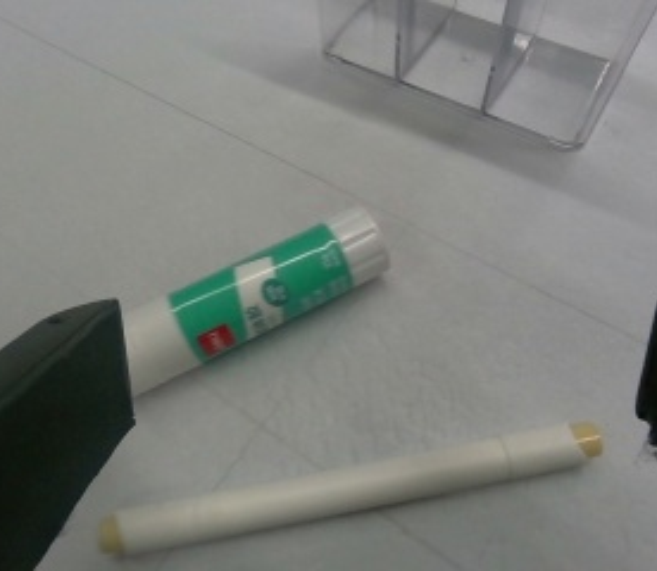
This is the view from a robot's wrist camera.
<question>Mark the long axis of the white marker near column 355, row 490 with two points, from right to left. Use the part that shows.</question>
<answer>column 603, row 439 and column 98, row 541</answer>
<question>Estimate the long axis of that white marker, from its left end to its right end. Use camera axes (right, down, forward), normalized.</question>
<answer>x=0.98, y=-0.19, z=0.00</answer>
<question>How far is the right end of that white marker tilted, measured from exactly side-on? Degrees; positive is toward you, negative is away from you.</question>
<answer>2</answer>
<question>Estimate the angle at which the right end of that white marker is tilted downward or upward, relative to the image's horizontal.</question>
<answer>11° up.</answer>
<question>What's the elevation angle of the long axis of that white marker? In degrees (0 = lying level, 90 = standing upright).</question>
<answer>1°.</answer>
